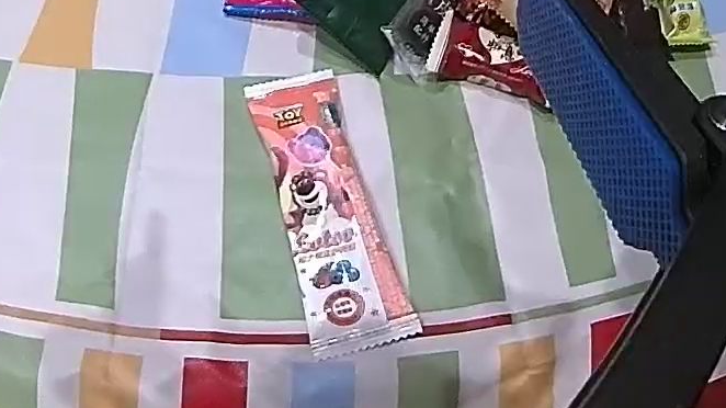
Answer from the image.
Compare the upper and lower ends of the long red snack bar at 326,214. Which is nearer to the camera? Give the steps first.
Ends: upper 283,76; lower 370,348
Axis, lower to upper (right, down, forward): [-0.31, -0.89, 0.34]
Result: the lower end
